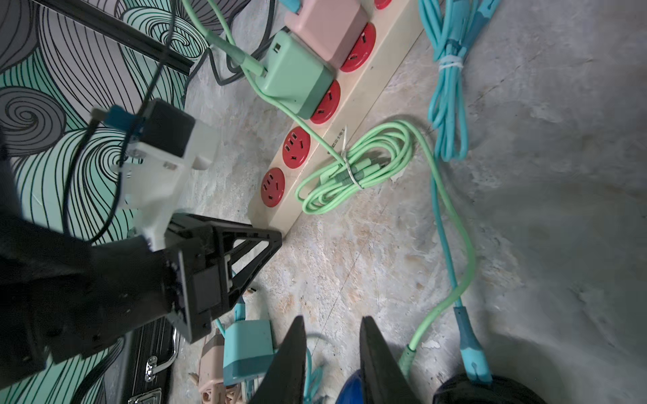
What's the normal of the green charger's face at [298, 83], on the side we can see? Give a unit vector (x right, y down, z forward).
[0.38, 0.70, -0.61]

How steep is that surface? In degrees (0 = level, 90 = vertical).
84°

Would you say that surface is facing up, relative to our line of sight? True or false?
false

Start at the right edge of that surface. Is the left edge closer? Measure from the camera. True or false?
true

